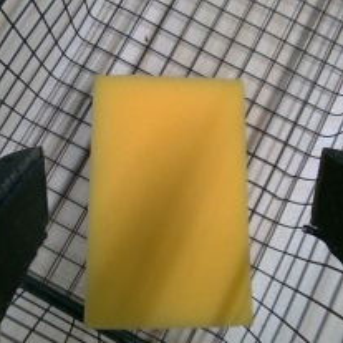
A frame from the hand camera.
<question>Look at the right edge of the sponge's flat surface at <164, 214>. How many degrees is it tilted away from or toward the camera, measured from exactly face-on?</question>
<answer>5 degrees away from the camera</answer>
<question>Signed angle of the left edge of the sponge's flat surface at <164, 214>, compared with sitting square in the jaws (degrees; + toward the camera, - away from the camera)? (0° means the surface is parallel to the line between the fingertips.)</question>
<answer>3</answer>
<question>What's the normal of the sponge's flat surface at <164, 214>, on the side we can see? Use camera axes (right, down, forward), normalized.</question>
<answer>[0.11, -0.09, -0.99]</answer>
